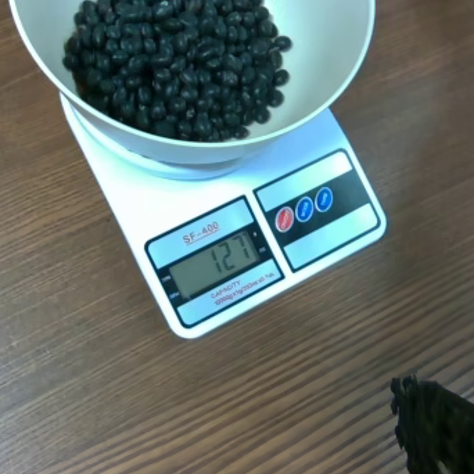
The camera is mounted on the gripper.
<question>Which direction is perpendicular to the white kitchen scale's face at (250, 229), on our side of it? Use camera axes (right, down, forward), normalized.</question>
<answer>(0.24, -0.11, -0.97)</answer>
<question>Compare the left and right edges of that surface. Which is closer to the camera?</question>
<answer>left</answer>
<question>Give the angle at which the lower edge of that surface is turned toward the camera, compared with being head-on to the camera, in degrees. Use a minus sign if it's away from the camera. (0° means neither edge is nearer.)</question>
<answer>7</answer>
